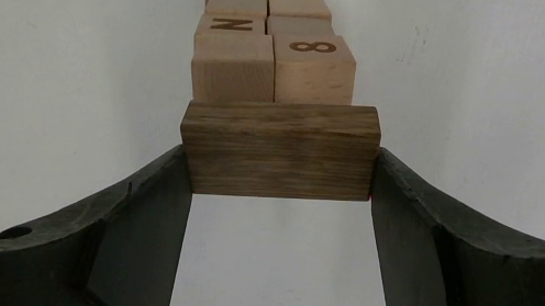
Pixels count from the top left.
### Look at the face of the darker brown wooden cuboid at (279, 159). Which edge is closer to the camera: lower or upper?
The upper edge

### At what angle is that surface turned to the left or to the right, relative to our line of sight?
To the left by 3°

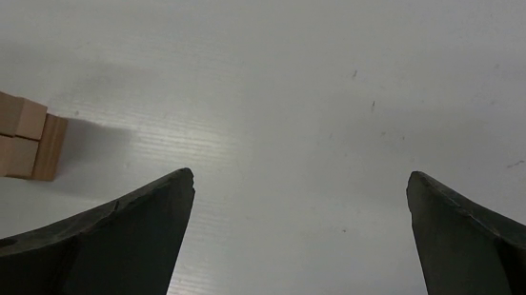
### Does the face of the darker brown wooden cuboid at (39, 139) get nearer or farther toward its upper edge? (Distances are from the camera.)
Nearer

